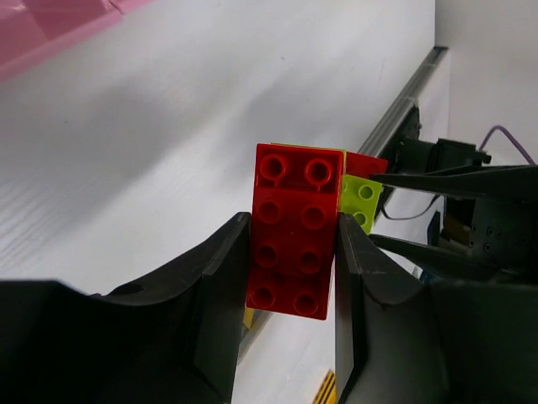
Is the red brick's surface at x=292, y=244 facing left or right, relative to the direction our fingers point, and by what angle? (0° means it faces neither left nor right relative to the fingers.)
9° left

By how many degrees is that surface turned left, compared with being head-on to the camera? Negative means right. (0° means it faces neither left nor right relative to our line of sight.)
8

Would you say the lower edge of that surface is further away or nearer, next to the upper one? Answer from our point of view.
further away

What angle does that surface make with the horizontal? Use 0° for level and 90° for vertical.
62°

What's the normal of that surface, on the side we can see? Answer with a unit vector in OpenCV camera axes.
(-0.20, 0.18, -0.96)

